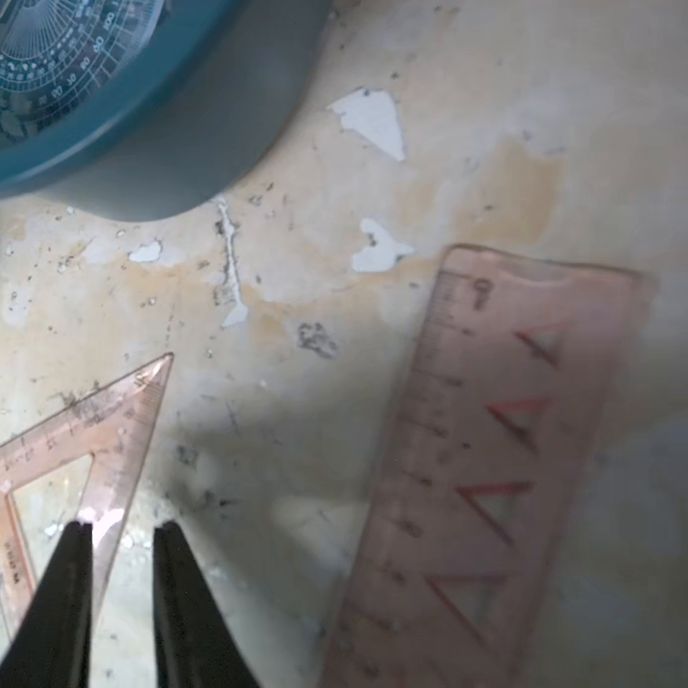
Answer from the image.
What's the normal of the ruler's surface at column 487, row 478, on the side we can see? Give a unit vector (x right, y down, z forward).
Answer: x=0.00, y=-0.01, z=-1.00
